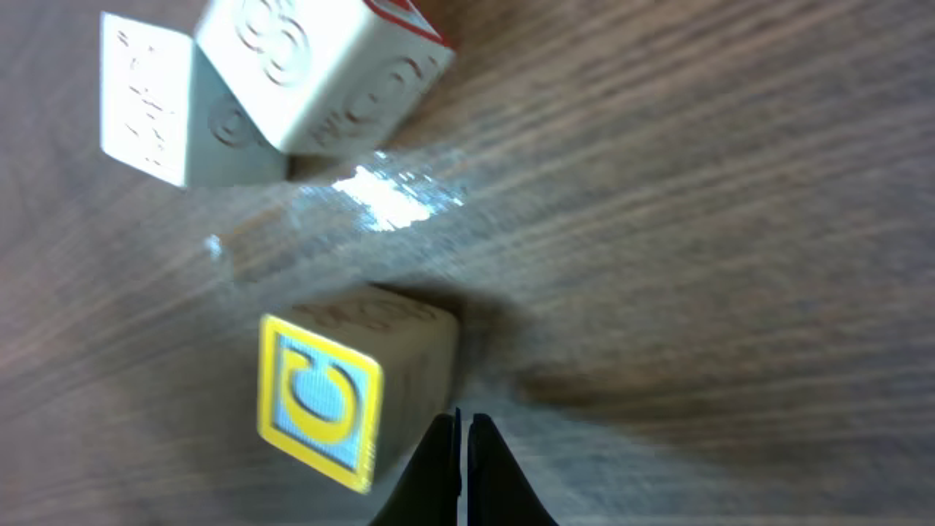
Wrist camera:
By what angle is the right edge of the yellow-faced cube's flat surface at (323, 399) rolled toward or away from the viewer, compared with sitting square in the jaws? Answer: 25 degrees toward
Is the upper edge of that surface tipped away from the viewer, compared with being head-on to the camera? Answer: No
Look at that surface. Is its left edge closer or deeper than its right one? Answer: Deeper
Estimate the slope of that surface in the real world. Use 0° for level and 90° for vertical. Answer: 2 degrees
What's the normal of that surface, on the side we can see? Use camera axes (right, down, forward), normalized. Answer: (-0.41, 0.16, -0.90)
